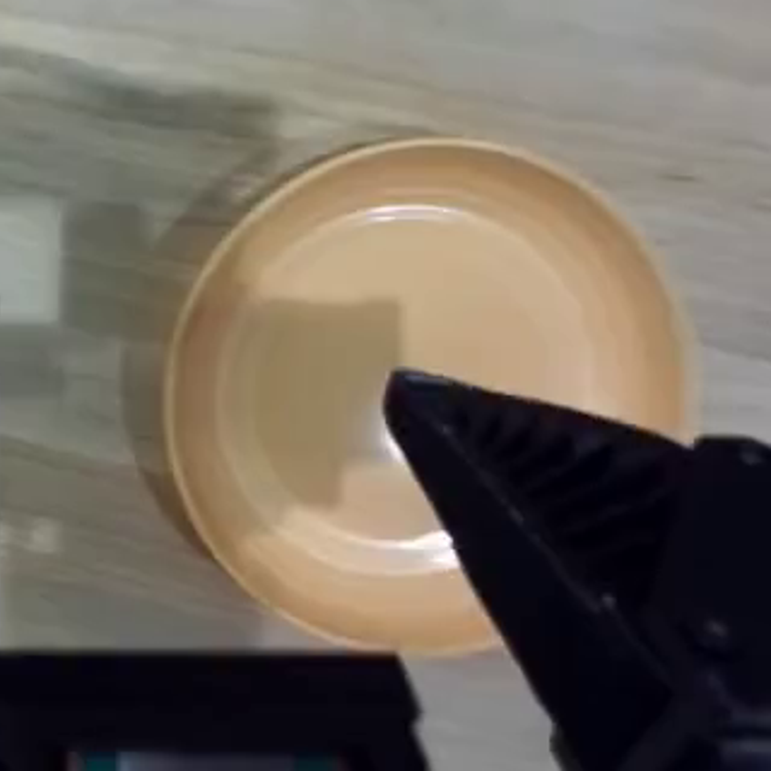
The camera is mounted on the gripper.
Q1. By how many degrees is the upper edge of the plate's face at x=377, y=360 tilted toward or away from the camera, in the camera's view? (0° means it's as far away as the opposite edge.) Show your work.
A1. Normal (right, down, forward): [0.36, 0.09, -0.93]
Result: 4 degrees toward the camera

